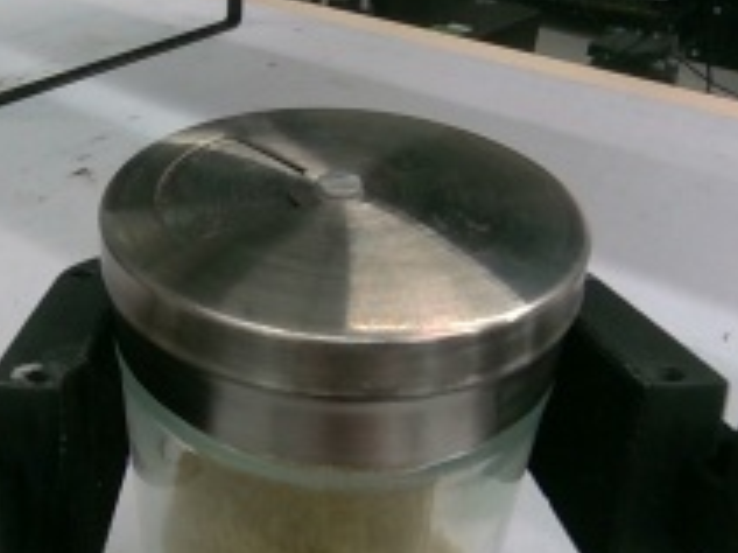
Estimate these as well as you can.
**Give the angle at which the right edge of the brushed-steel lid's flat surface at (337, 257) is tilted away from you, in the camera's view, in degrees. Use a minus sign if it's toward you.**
8

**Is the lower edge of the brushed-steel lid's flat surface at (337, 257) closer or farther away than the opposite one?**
closer

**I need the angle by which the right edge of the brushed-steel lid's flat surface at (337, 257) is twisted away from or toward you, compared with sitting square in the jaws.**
0°

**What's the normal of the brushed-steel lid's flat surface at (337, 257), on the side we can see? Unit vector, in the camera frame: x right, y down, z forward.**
(0.10, -0.83, -0.55)

